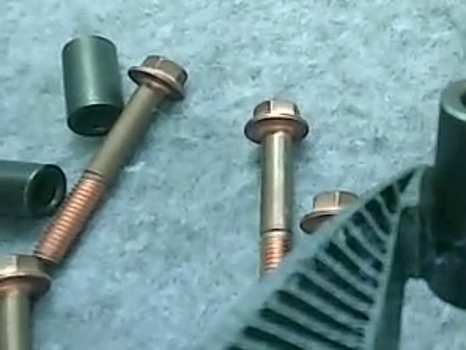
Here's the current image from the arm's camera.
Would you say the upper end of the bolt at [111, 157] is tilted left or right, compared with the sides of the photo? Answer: right
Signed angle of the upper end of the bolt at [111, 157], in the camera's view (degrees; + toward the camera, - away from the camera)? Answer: -11
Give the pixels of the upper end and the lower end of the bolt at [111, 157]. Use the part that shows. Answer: [172, 61] and [45, 262]
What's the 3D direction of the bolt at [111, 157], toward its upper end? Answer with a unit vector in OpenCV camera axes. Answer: (0.42, -0.88, 0.22)
